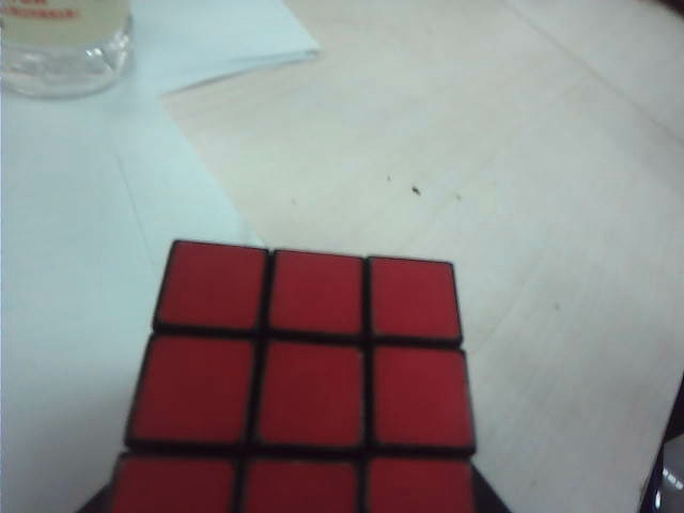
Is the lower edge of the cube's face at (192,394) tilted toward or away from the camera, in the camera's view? Toward.
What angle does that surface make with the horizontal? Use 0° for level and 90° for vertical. 11 degrees.
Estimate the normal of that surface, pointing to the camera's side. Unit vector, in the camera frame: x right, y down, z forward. [0.13, -0.49, -0.86]
